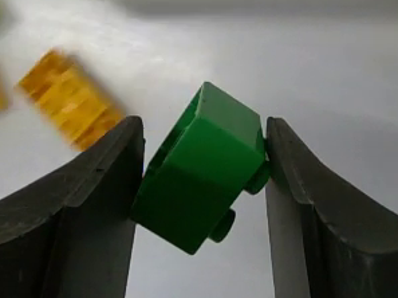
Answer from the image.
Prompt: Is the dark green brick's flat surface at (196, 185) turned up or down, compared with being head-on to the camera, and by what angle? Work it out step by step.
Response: Normal (right, down, forward): x=-0.04, y=0.46, z=-0.89
Result: Down by 31 degrees

